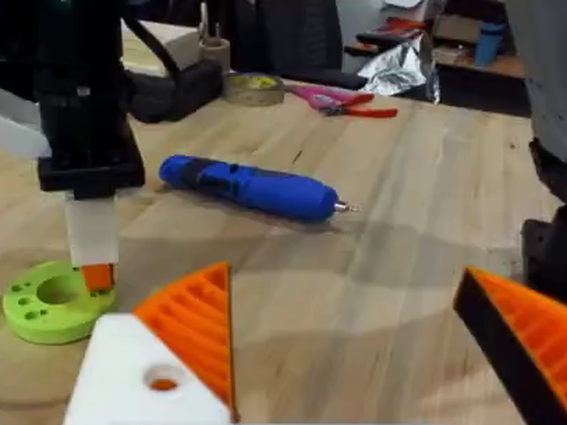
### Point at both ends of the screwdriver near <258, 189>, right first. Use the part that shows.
<356, 212> and <160, 165>

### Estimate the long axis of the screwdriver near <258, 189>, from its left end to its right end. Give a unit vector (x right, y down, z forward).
[0.93, 0.24, -0.28]

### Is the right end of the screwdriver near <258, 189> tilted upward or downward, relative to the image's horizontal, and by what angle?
13 degrees down.

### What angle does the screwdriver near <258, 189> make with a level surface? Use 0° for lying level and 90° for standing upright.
1 degree.

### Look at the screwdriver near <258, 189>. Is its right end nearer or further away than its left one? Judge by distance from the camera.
Nearer.

